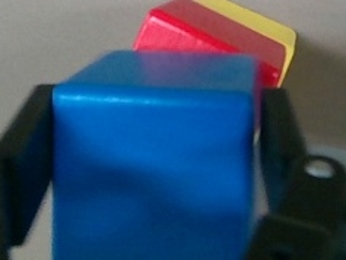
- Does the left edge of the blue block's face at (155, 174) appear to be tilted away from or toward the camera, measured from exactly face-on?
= Away from the camera
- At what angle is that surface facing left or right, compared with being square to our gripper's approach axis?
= 5 degrees left
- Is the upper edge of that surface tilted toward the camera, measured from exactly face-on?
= Yes
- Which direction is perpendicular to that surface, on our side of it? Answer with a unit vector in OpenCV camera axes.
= x=-0.13, y=0.37, z=-0.92
